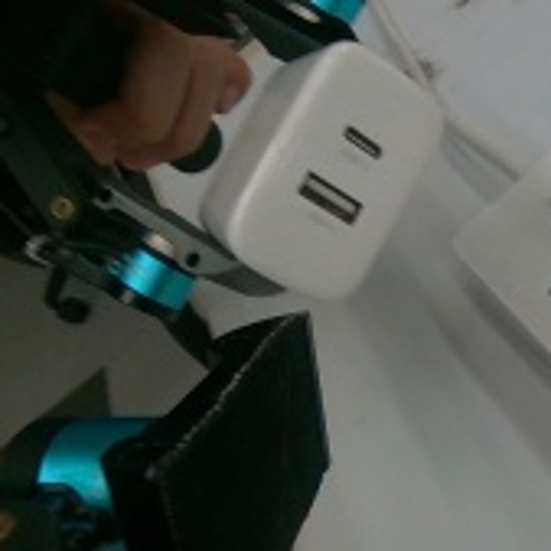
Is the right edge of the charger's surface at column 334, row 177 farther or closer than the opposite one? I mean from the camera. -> farther
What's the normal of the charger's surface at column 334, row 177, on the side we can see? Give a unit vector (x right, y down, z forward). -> [0.07, 0.11, -0.99]
